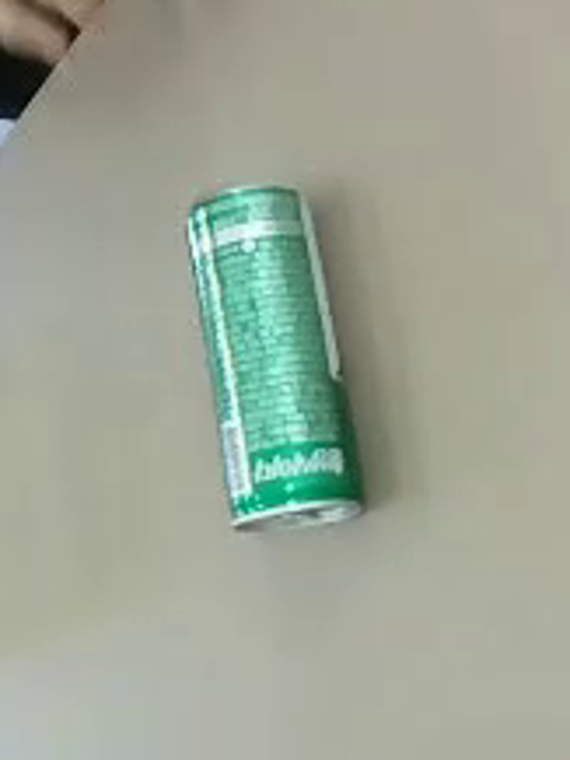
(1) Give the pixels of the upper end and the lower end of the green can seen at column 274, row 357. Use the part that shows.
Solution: column 243, row 187 and column 301, row 528
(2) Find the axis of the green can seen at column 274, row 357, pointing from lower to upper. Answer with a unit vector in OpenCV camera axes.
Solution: [-0.16, -0.97, 0.20]
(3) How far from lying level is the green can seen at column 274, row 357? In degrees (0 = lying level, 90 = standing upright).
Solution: 1 degree.
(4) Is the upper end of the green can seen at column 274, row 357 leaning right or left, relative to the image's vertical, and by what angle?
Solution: Left by 10 degrees.
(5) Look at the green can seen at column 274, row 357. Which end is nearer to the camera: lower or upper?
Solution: The lower end.
